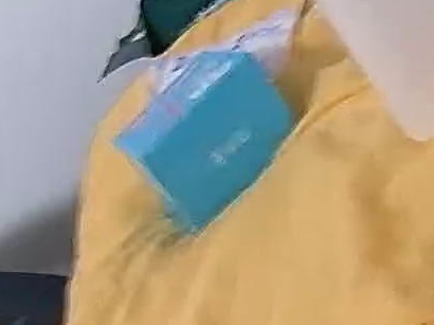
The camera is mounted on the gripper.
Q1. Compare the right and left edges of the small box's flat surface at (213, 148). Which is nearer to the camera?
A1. Left.

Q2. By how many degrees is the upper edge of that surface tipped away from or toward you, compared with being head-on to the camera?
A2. 3° toward.

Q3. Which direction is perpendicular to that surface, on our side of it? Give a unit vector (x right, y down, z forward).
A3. x=0.16, y=0.06, z=-0.99

